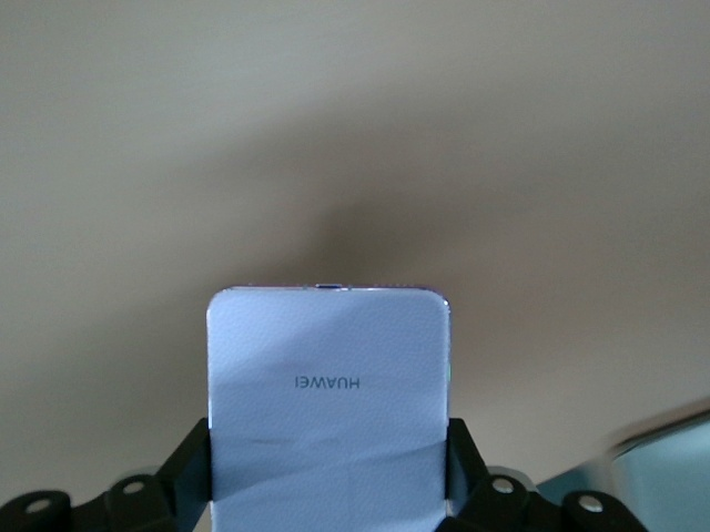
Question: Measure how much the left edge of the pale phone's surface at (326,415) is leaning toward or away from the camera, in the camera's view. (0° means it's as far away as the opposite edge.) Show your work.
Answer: Normal (right, down, forward): (-0.05, 0.03, -1.00)
Result: 7 degrees away from the camera

